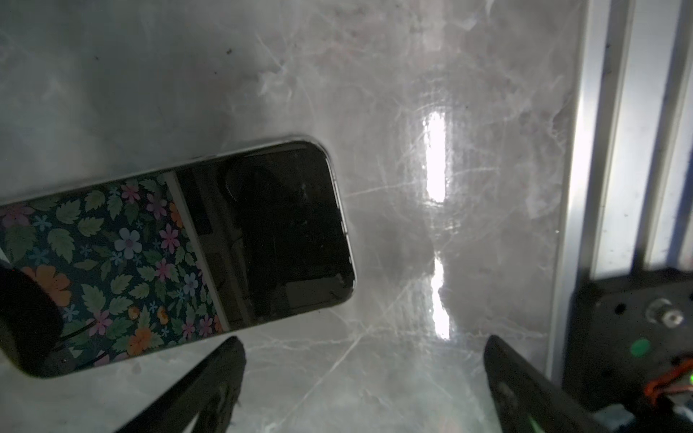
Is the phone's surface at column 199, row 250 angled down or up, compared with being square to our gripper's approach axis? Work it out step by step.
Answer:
Normal (right, down, forward): x=0.06, y=0.34, z=-0.94
Fingers: x=0.04, y=-0.47, z=0.88
Result: Up.
